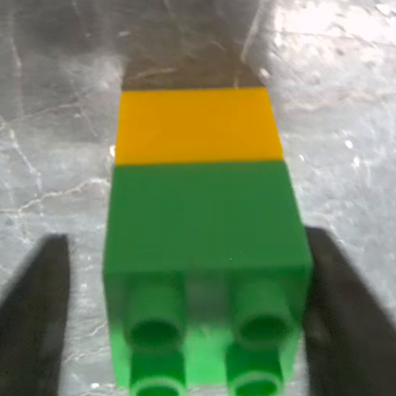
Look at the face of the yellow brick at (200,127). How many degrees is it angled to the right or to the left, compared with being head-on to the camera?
Right by 2°.

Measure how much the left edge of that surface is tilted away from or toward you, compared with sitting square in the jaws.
Toward by 1°.

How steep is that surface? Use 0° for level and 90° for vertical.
86°.

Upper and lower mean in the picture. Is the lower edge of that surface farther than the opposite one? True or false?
False.

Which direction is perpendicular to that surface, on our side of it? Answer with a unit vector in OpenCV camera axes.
(0.02, -0.58, -0.81)

